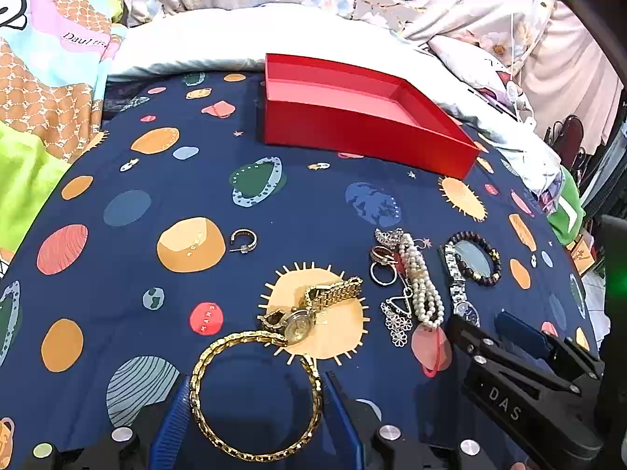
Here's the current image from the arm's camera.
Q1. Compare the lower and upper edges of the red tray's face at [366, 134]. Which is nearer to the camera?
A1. the upper edge

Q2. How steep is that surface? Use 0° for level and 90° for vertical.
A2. 89 deg

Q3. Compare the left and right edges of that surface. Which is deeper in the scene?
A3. the right edge

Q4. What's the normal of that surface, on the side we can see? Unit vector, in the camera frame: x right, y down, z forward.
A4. (0.09, 0.76, -0.64)

